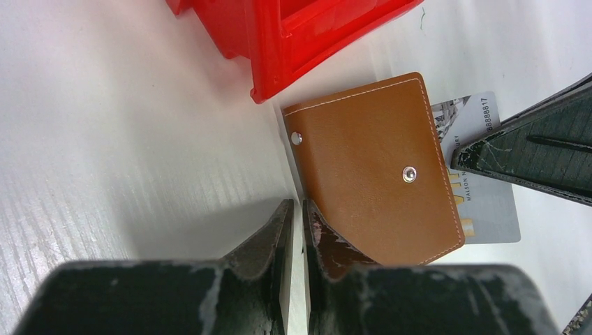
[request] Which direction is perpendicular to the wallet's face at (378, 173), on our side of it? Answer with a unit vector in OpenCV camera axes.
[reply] [0.20, -0.02, -0.98]
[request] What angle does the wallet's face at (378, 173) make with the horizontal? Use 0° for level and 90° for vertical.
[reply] 16°.
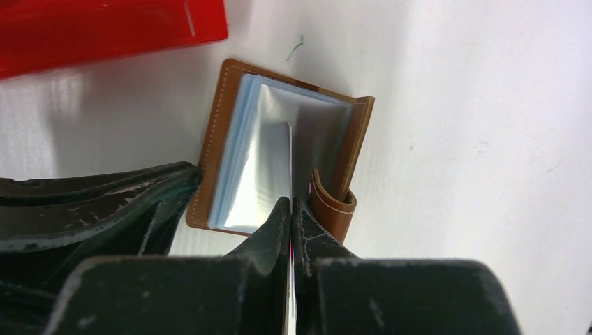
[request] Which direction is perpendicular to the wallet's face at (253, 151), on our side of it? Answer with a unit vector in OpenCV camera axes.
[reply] [0.11, 0.23, -0.97]
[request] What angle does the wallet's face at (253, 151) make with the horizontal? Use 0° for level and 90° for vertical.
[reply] 8°.
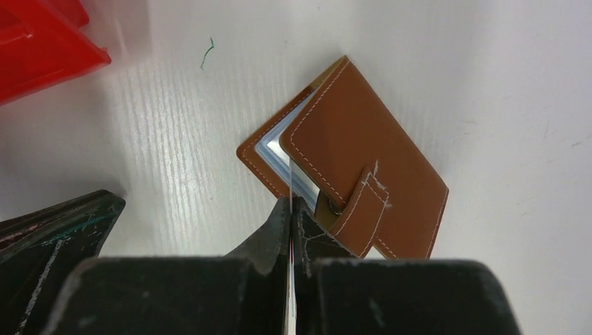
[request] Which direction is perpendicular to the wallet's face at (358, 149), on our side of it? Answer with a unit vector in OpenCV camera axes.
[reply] [0.53, -0.17, -0.83]
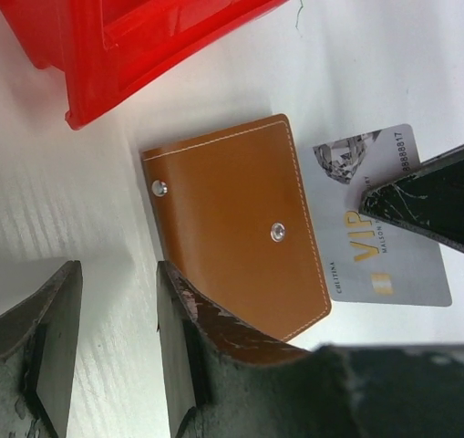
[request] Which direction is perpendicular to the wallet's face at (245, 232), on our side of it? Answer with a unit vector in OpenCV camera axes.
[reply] [0.64, -0.01, -0.77]
